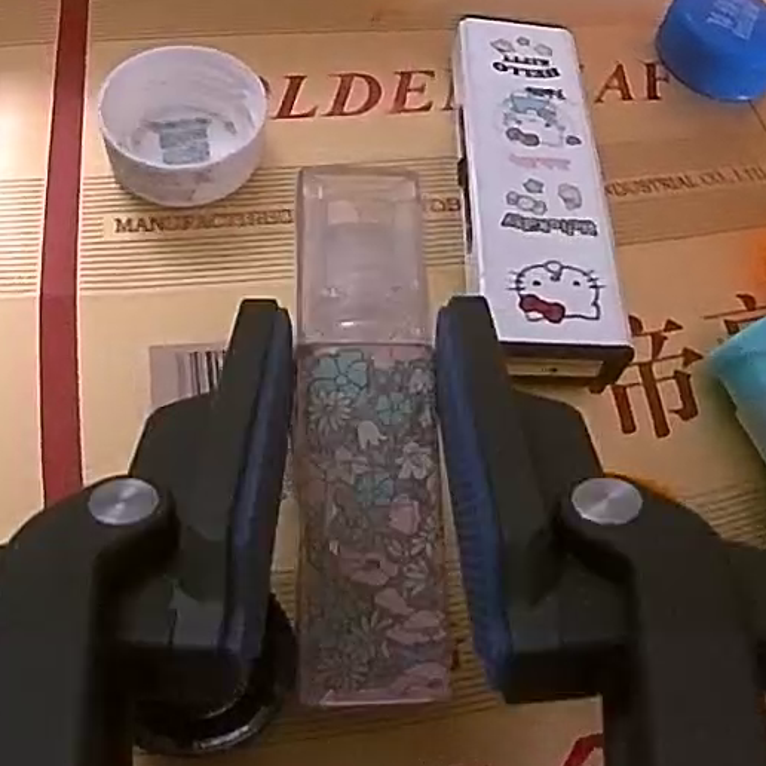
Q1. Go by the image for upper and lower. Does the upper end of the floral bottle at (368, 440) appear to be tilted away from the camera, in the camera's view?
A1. yes

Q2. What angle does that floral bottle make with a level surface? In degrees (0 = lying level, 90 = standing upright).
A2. 6°

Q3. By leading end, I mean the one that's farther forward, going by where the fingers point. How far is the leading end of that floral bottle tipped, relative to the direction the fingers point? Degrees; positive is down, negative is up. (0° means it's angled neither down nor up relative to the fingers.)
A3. -39

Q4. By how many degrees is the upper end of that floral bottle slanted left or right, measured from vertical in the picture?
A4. 2° left

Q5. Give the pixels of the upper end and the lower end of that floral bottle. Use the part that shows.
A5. (361, 168) and (375, 708)

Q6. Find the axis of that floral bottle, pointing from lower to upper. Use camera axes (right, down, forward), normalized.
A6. (-0.03, -0.96, 0.29)

